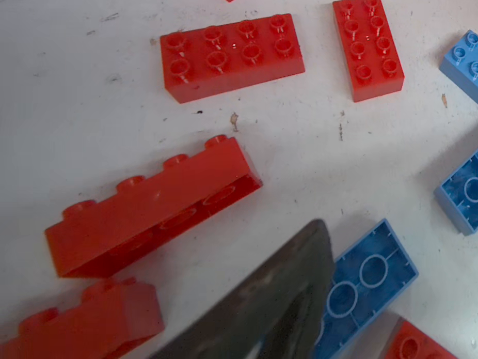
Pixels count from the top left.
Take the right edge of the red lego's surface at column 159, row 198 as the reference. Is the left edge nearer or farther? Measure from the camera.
farther
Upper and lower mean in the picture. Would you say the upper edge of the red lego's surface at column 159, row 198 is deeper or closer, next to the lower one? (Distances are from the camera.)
deeper
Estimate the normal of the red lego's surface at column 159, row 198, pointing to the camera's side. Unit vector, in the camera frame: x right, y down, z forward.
x=-0.22, y=-0.22, z=-0.95
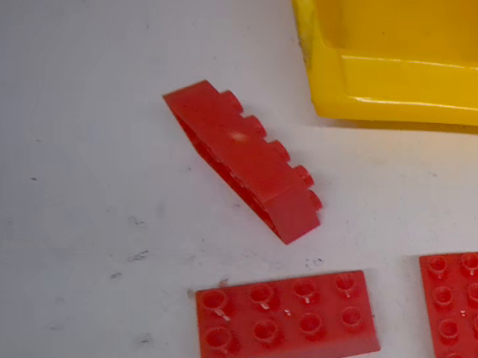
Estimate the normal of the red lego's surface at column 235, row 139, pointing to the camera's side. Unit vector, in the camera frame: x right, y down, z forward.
x=-0.28, y=-0.60, z=-0.75
